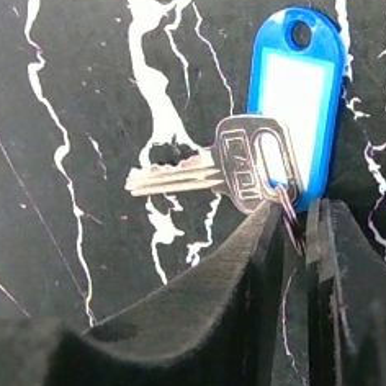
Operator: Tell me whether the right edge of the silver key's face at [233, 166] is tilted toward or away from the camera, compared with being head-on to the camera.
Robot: toward
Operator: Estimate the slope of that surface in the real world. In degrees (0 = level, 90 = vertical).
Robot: 5 degrees
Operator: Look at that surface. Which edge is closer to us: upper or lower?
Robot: upper
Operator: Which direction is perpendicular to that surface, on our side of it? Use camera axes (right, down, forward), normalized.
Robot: (-0.60, 0.36, -0.72)
